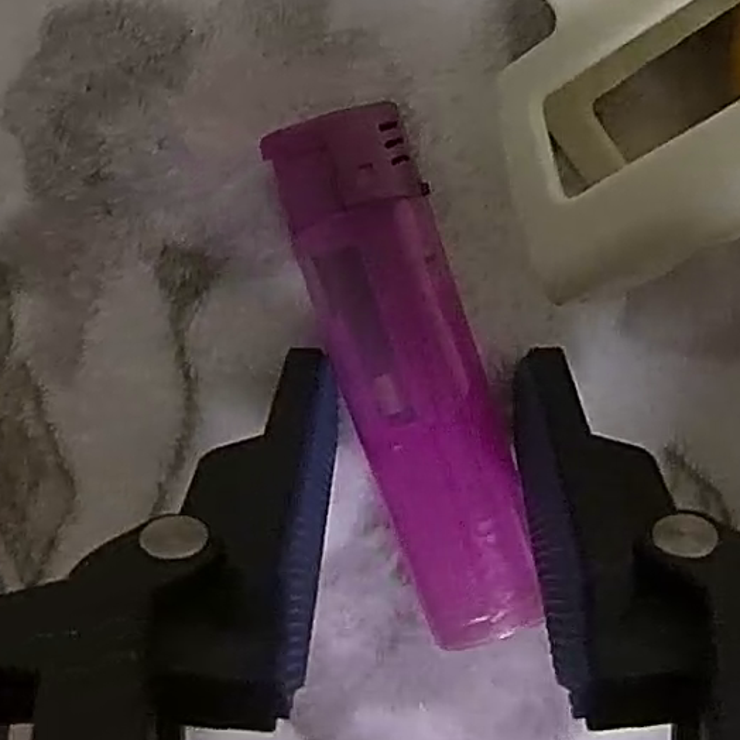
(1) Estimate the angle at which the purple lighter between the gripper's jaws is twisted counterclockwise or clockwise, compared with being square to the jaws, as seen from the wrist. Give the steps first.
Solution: Ends: upper x=327, y=114; lower x=498, y=638
Axis, lower to upper (right, down, forward): (-0.30, -0.95, -0.11)
Fingers: (0.04, -0.49, 0.87)
Result: counterclockwise by 19°
